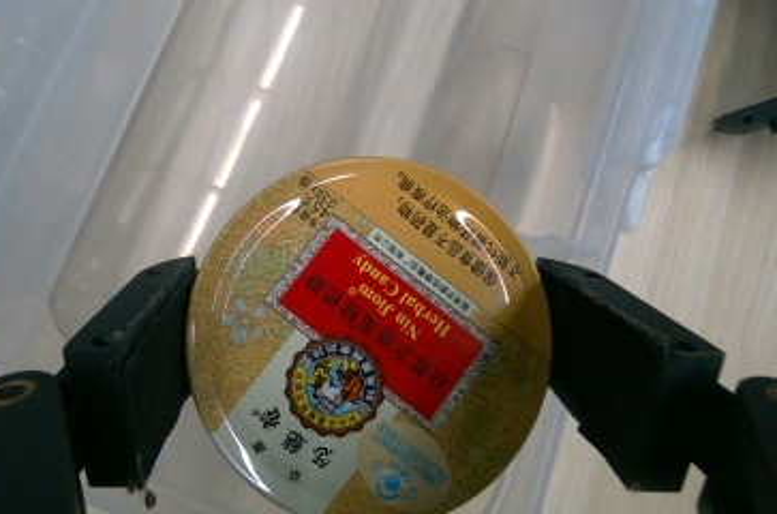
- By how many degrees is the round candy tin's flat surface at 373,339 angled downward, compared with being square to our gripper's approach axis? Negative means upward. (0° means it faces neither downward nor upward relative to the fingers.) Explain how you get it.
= Normal (right, down, forward): [0.17, -0.07, -0.98]
Fingers: [-0.13, -0.30, 0.94]
Result: -21
